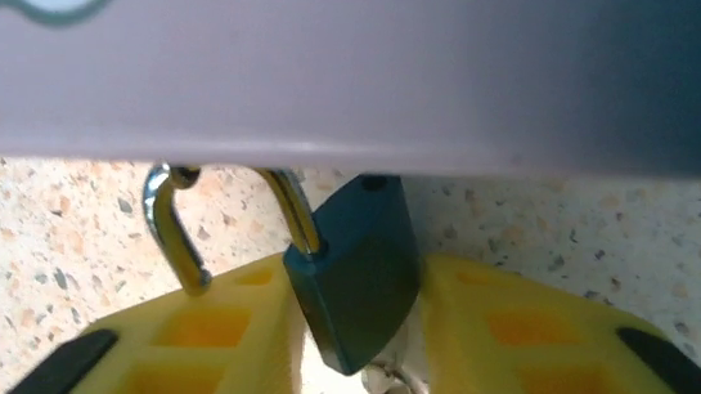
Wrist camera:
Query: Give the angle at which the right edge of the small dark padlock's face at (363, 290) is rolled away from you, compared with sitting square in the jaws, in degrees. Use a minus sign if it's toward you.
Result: 40
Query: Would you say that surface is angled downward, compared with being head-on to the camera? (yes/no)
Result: Yes
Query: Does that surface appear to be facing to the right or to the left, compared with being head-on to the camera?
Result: Right
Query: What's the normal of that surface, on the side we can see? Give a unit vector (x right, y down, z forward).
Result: (0.63, 0.41, -0.66)
